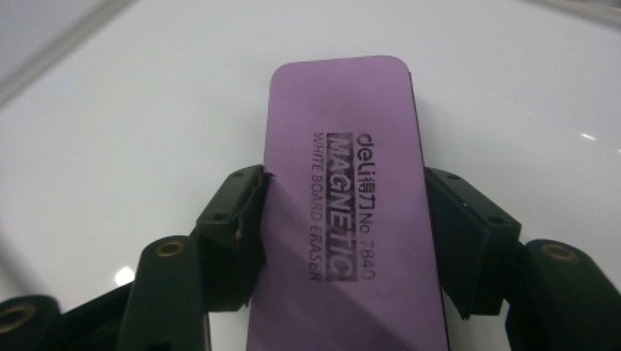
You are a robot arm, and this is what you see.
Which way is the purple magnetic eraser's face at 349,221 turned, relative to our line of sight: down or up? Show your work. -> Normal (right, down, forward): [-0.11, -0.38, -0.92]
Result: Up.
